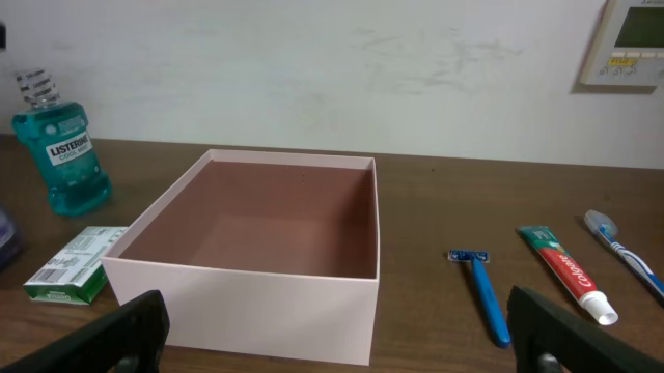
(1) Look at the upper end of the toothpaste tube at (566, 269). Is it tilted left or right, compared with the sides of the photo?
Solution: Left
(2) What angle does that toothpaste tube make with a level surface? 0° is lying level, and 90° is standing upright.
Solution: 3 deg
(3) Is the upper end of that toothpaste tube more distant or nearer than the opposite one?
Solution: More distant
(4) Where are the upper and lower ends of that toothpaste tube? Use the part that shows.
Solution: (528, 223) and (612, 323)
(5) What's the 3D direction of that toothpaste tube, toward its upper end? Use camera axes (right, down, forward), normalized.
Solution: [0.08, -0.43, 0.90]
